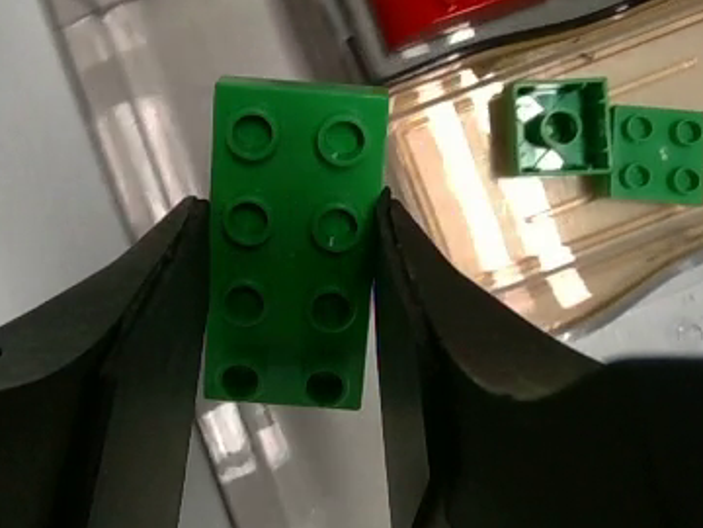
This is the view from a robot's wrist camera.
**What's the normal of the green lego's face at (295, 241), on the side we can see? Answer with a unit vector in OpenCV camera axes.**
(0.03, 0.26, -0.97)

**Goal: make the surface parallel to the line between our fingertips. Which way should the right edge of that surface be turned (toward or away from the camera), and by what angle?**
0°

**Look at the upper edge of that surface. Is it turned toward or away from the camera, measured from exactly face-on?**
toward

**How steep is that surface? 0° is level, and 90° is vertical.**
10°

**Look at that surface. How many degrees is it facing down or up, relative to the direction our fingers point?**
46° up

